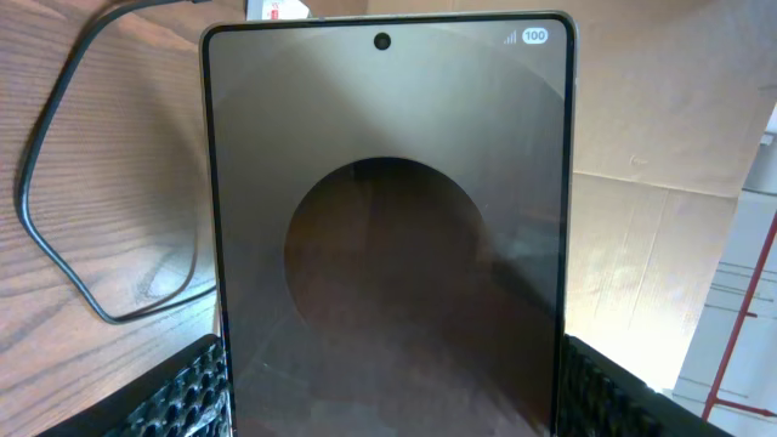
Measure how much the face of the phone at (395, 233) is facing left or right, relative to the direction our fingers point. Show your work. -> Normal (right, down, forward): [-0.05, 0.15, -0.99]
Fingers: [0.01, -0.44, 0.90]
Result: Left by 2°
